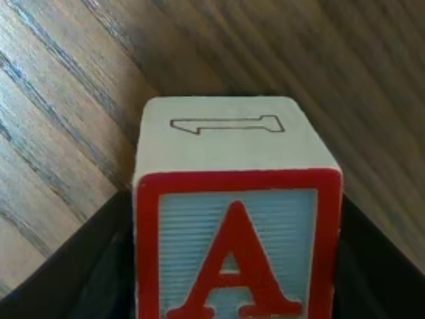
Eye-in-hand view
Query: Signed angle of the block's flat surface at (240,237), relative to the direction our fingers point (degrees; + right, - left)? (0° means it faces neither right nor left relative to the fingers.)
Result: 6
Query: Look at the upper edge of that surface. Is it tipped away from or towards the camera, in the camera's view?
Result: towards
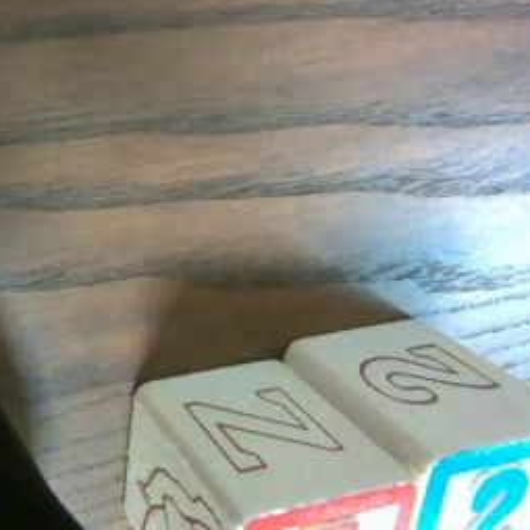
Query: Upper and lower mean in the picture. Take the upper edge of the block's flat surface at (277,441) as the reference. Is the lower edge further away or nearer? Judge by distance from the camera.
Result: nearer
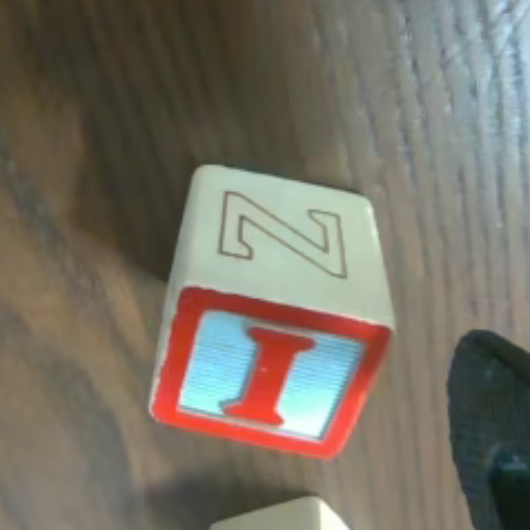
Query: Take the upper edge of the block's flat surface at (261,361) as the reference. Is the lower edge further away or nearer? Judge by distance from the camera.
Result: further away
